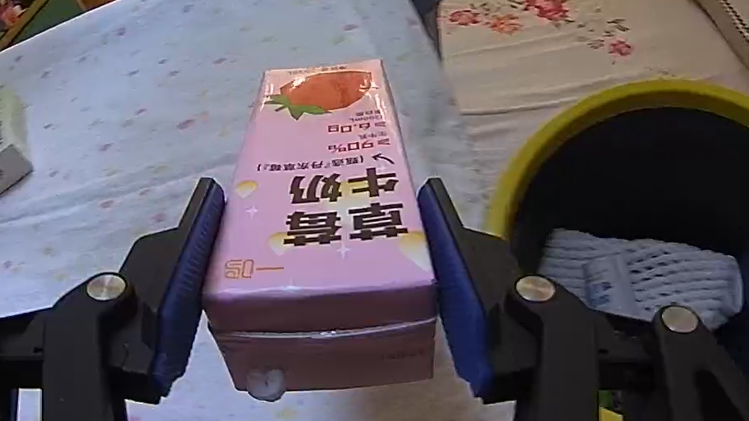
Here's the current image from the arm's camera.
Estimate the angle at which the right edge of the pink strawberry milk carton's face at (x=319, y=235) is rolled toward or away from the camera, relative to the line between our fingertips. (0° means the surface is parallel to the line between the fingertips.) 4 degrees toward
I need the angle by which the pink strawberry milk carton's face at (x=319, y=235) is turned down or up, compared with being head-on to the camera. 49 degrees up
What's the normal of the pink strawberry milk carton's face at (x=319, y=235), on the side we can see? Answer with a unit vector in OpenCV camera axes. [-0.01, -0.78, -0.62]
